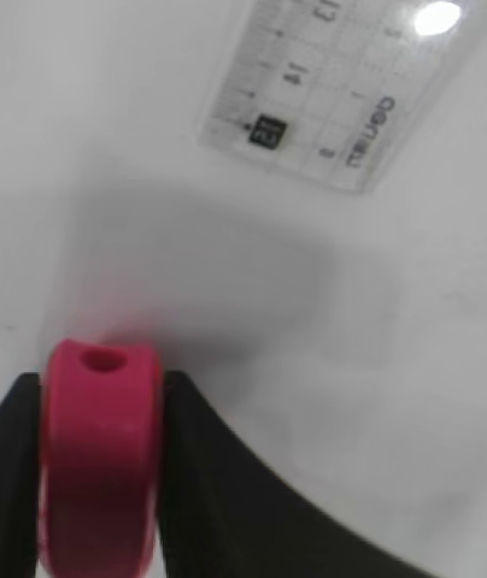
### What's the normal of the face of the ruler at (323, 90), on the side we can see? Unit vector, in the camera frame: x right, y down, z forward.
x=0.12, y=0.46, z=-0.88

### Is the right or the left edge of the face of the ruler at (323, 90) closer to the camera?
Left

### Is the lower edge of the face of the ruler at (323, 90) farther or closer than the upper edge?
Farther

